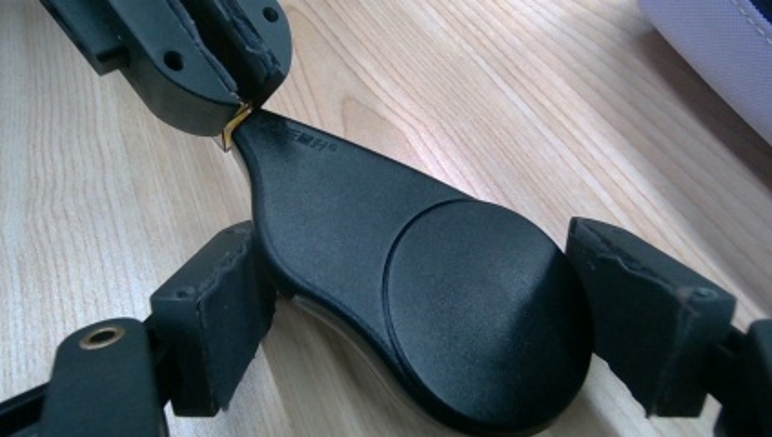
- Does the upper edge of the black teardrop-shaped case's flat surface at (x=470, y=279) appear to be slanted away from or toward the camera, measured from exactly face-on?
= Away.
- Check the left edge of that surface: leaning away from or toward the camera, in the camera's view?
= Toward.
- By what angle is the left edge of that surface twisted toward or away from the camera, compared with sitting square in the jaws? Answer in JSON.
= {"direction": "toward", "degrees": 9}
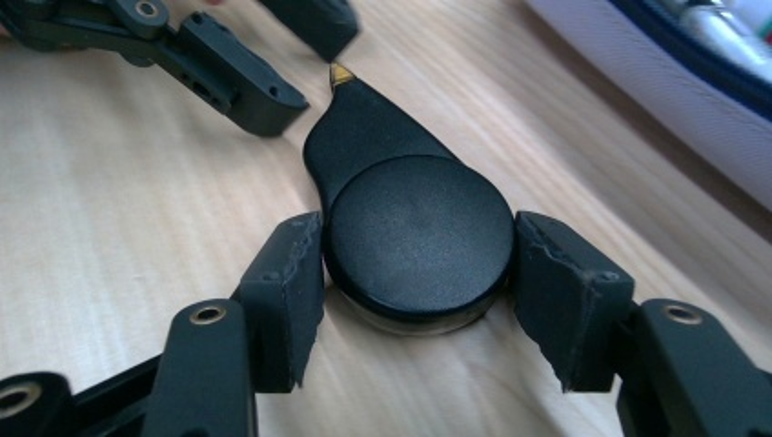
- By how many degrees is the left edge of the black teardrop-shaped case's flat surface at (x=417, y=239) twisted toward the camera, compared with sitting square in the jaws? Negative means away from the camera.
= -3
